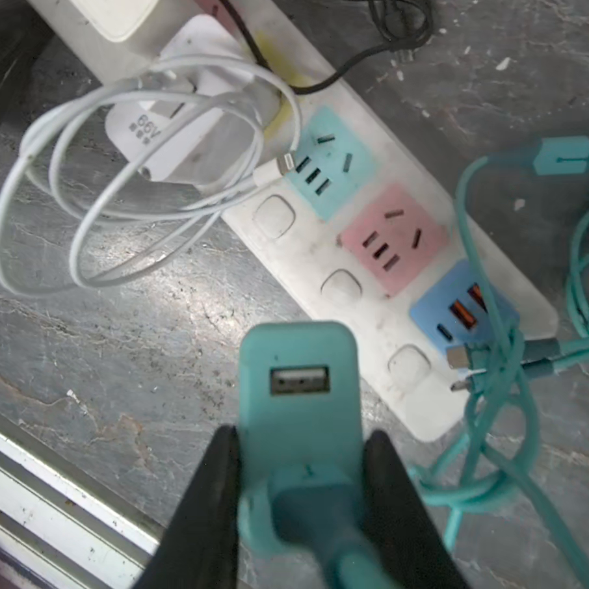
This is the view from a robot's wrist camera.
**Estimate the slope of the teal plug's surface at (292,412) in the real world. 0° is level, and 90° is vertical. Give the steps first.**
Normal (right, down, forward): [0.06, -0.13, -0.99]
Up: [-0.15, 0.26, -0.95]
Result: 26 deg.

